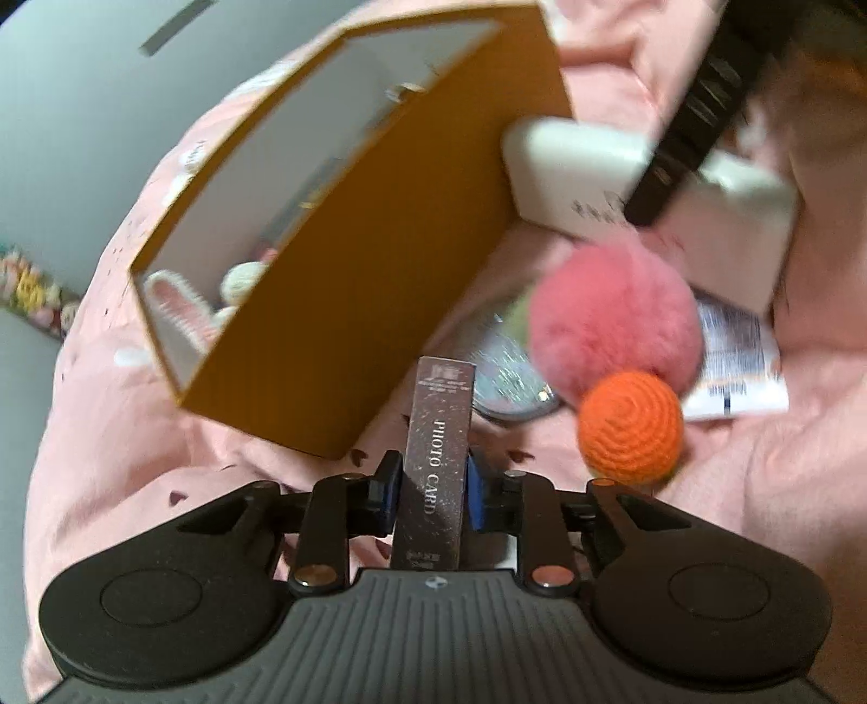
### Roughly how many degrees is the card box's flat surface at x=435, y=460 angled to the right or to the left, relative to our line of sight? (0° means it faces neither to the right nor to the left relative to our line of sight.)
0 degrees

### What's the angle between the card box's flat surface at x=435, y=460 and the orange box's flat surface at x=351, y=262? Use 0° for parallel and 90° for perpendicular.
74 degrees

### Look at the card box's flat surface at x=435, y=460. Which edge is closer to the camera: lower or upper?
lower

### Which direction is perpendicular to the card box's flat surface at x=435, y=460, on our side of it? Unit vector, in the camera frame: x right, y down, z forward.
x=0.00, y=-0.53, z=-0.85

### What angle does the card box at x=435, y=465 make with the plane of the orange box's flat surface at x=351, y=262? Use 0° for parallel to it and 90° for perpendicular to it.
38 degrees

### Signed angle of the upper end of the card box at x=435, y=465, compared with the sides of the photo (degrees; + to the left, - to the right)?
-5

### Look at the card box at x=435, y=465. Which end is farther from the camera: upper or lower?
upper

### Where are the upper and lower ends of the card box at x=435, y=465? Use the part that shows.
x=444, y=358 and x=426, y=572

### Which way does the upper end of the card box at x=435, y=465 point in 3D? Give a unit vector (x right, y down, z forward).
x=0.08, y=-0.84, z=0.53

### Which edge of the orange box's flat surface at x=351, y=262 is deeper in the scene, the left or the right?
right

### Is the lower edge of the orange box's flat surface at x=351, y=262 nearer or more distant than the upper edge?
more distant

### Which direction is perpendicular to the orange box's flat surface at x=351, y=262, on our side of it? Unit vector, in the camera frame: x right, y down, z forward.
x=0.69, y=0.43, z=-0.59

